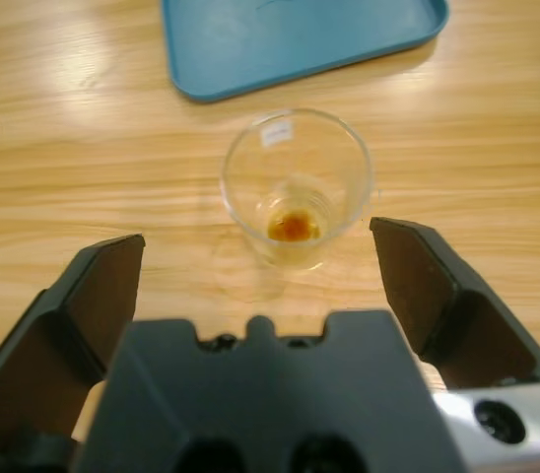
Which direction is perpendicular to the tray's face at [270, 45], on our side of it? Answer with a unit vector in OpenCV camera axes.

[-0.11, -0.30, -0.95]

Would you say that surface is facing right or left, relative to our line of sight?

Left.

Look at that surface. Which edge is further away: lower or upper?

The upper edge.

